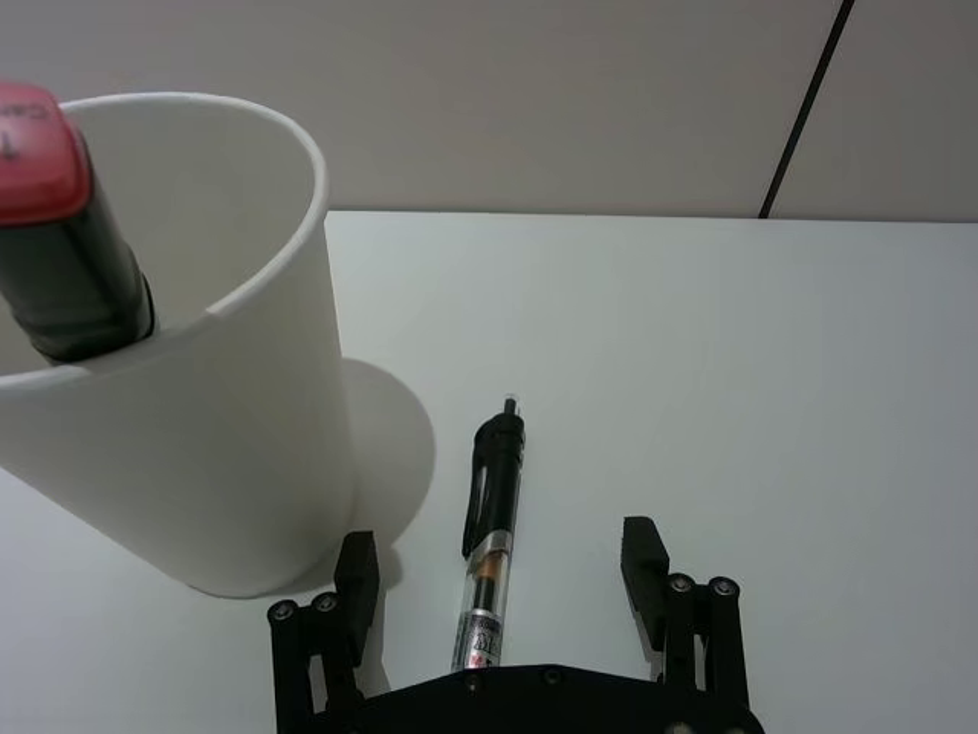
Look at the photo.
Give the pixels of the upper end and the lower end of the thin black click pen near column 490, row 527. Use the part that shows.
column 502, row 395 and column 476, row 673

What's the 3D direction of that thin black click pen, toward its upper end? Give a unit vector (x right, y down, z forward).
(0.09, -0.77, 0.63)

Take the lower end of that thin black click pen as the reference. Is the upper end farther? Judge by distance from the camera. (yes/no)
yes

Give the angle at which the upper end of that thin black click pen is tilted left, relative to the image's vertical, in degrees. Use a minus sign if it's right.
-5

